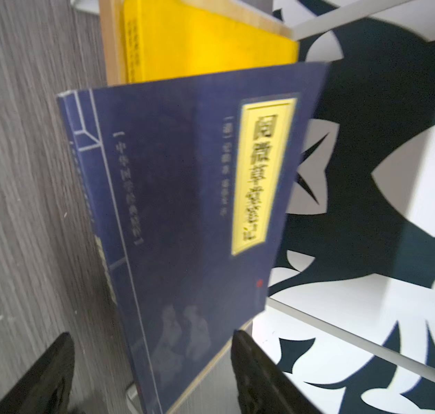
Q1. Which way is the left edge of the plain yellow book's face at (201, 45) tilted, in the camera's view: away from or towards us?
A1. Towards.

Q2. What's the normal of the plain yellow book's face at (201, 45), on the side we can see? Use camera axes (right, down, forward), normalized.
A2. x=0.78, y=0.24, z=-0.58

